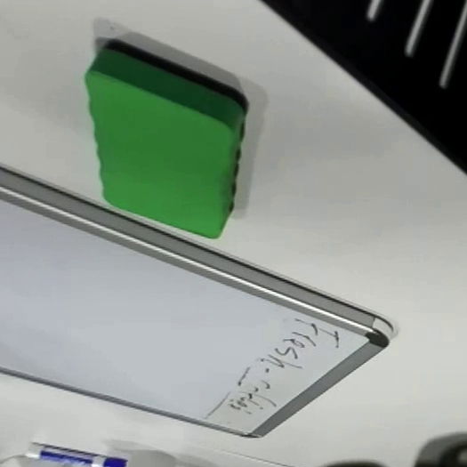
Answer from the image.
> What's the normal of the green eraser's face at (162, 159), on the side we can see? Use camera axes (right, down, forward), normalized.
x=-0.32, y=0.81, z=-0.50
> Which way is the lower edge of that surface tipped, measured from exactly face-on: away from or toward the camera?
away
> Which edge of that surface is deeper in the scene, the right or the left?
left
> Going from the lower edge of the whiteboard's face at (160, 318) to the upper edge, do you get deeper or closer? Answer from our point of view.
closer
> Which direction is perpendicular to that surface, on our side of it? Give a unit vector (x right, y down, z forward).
x=-0.34, y=0.81, z=-0.48
